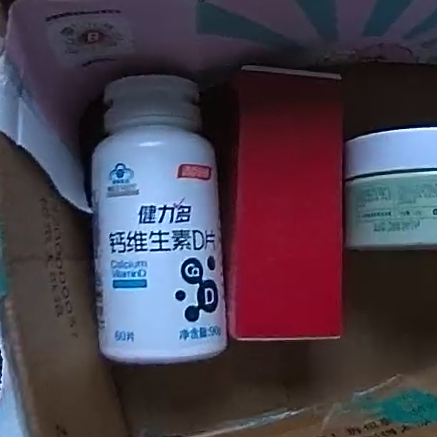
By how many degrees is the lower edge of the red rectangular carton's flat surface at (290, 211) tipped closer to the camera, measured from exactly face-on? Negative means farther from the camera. 6
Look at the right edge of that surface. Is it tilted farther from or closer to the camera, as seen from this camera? farther
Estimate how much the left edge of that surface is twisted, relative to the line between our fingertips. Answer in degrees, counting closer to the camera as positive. 10
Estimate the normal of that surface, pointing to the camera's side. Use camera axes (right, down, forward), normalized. (0.11, -0.09, -0.99)
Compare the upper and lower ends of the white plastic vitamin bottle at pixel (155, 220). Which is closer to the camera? lower
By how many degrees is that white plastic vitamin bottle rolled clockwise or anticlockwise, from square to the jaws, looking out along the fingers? anticlockwise by 6 deg
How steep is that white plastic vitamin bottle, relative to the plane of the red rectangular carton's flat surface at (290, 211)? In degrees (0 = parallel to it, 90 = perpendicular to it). 3 deg
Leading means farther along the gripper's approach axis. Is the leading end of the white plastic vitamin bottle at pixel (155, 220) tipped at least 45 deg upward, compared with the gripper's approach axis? yes
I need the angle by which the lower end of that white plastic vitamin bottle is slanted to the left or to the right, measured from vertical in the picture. right by 3 deg
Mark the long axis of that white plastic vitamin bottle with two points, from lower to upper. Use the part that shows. (165, 365) and (149, 74)
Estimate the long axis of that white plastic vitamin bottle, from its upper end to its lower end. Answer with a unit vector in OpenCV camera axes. (0.07, 0.99, -0.14)
